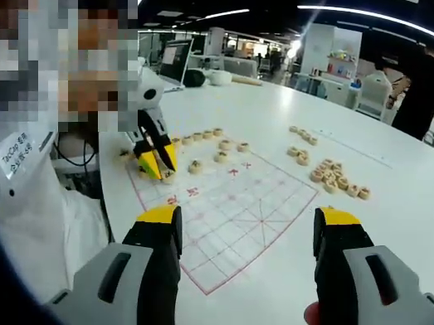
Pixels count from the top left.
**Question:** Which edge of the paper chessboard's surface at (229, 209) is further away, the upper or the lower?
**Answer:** The upper edge.

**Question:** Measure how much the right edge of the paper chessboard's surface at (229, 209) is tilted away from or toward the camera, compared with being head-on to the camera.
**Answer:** Away from the camera by 5°.

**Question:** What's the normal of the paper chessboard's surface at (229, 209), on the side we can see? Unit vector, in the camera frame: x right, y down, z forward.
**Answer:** x=0.04, y=-0.80, z=-0.59

